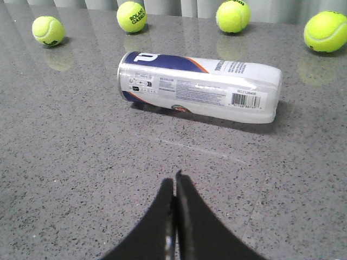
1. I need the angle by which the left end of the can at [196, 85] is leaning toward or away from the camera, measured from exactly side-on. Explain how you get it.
Ends: left [117, 70]; right [278, 102]
Axis, right to left (right, down, forward): x=-0.89, y=-0.25, z=0.39
Result: 22° away
